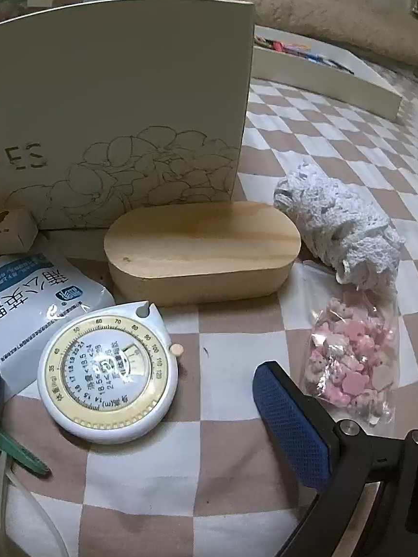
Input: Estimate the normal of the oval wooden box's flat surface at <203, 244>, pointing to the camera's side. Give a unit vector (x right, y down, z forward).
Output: x=0.12, y=-0.57, z=-0.81
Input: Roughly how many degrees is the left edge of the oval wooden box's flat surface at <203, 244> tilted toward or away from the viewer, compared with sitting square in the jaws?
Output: Away by 6 degrees.
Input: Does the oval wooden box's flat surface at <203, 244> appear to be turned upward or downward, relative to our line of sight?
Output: Up.
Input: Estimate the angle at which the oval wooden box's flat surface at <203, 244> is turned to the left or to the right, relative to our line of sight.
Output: Right by 8 degrees.
